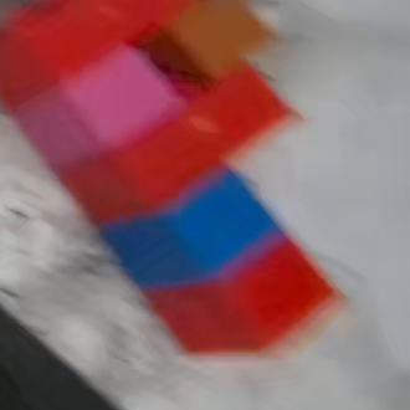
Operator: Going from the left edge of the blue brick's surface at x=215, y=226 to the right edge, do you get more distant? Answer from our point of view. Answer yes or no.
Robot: yes
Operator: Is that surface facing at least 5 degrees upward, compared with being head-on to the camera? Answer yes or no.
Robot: yes
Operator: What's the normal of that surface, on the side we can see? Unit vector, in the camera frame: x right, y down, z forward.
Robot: (0.57, -0.22, -0.79)
